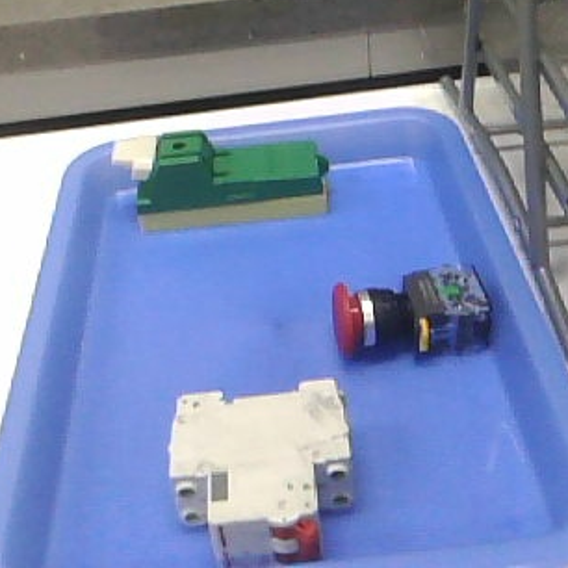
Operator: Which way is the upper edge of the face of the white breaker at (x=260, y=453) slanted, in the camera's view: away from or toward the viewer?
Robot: Away.
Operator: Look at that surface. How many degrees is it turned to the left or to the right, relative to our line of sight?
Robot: Left by 6°.
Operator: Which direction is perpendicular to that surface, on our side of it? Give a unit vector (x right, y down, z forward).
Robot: (-0.06, -0.73, -0.68)
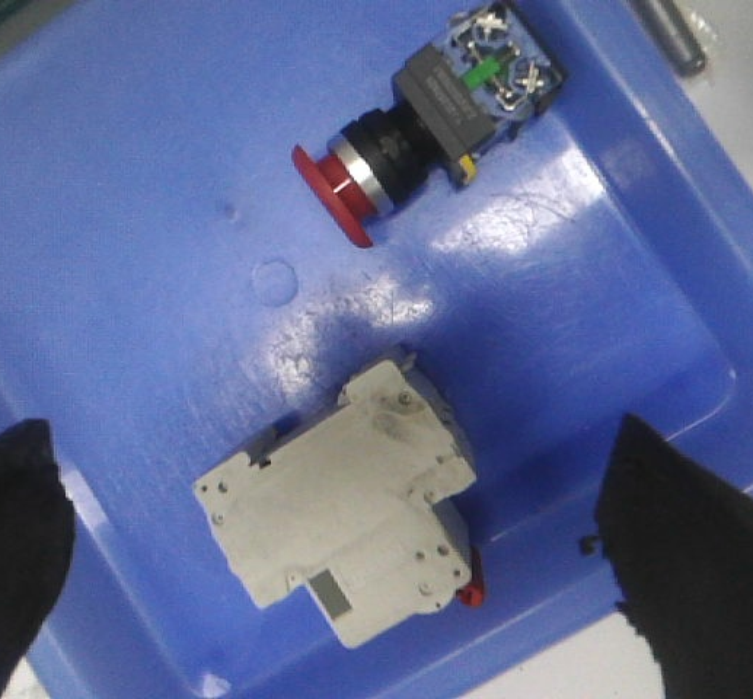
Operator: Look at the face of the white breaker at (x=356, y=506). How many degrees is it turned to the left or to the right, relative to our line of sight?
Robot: Left by 7°.
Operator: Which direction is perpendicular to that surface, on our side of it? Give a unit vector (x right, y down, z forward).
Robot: (-0.09, 0.12, -0.99)
